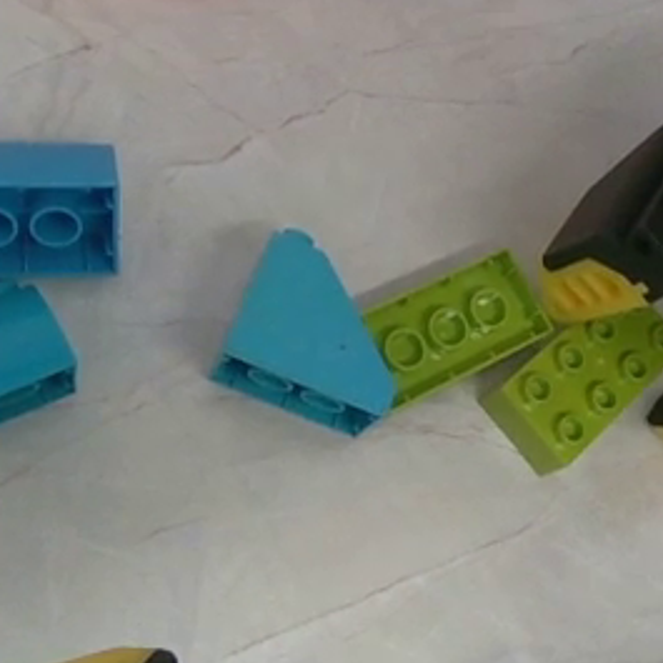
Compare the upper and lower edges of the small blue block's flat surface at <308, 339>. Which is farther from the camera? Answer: upper
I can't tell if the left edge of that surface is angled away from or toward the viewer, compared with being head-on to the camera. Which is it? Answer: toward
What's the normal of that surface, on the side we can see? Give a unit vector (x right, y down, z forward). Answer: (0.22, -0.28, -0.94)
